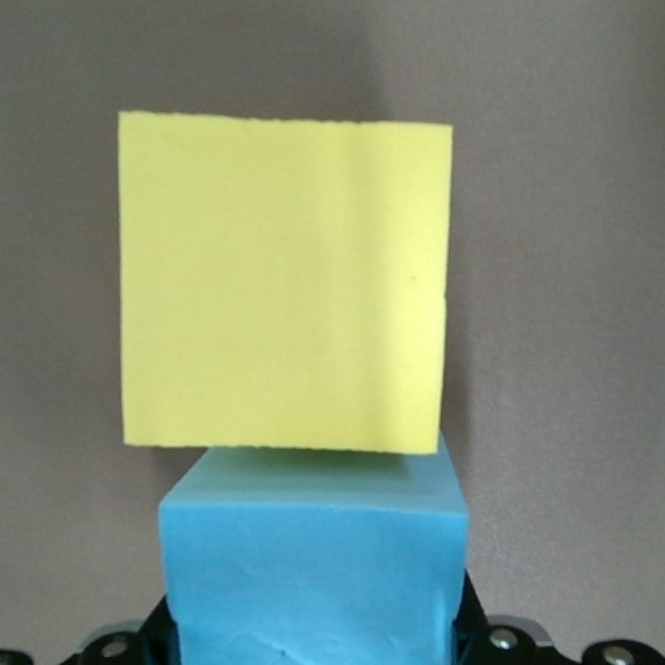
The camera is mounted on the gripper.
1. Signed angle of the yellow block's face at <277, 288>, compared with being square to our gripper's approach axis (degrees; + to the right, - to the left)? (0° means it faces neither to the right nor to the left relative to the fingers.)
3
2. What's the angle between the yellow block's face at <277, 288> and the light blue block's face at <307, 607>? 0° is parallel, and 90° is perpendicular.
3 degrees.
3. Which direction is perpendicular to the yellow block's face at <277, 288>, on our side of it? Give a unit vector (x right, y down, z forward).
(0.00, 0.06, -1.00)
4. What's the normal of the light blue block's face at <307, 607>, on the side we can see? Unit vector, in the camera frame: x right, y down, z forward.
(-0.04, 0.09, -0.99)
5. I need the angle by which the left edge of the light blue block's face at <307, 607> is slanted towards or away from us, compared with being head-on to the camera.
5 degrees away from us.
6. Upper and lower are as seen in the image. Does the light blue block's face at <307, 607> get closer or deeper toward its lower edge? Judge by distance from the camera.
Deeper.
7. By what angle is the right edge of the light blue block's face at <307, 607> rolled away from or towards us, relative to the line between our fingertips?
0 degrees.
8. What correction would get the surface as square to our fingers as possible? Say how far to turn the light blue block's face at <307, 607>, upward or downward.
Turn it 1 degree upward.
